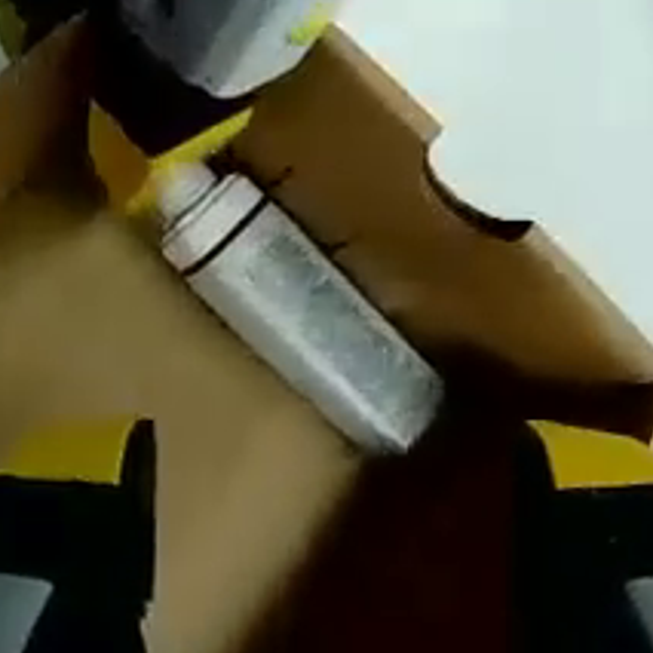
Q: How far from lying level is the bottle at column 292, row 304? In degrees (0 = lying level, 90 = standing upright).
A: 2°
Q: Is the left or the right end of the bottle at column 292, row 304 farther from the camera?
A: the right end
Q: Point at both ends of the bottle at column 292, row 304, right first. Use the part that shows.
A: column 425, row 430 and column 164, row 172
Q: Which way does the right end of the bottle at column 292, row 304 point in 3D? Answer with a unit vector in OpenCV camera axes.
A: x=0.68, y=0.67, z=0.29
